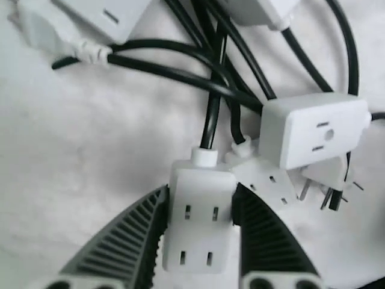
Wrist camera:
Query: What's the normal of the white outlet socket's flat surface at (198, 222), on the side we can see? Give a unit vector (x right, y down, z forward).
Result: [0.12, 0.20, -0.97]
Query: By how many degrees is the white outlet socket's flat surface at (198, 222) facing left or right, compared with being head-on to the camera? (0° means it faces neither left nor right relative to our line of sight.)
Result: Right by 9 deg.
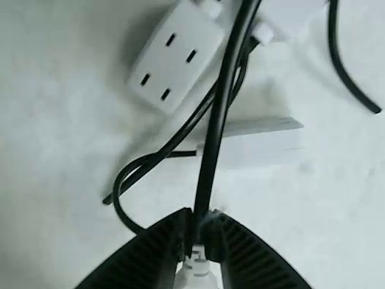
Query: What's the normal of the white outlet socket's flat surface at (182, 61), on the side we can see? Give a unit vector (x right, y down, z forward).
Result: [0.07, 0.39, -0.92]
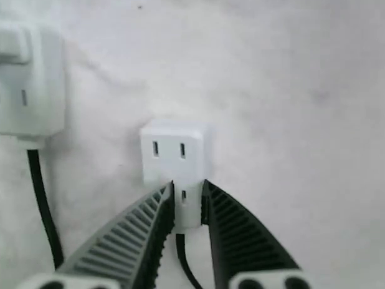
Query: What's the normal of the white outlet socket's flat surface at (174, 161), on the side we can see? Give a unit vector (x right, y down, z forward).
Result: [-0.11, 0.37, -0.92]
